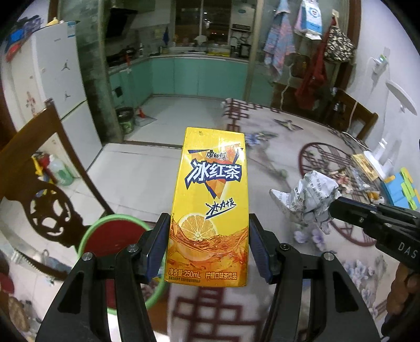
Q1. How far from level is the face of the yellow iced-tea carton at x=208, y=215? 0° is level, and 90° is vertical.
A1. 14 deg.

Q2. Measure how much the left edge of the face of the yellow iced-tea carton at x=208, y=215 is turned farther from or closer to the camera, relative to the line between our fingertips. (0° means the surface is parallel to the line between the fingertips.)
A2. 3 deg closer.

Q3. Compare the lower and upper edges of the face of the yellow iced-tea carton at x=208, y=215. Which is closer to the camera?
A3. Lower.

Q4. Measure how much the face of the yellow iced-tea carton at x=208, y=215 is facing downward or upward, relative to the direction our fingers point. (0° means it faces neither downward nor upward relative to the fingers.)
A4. 43 deg up.

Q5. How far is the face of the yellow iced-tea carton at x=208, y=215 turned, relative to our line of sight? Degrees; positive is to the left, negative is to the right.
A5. -5

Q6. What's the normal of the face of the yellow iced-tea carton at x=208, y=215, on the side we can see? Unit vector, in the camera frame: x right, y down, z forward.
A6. [0.09, -0.48, -0.87]

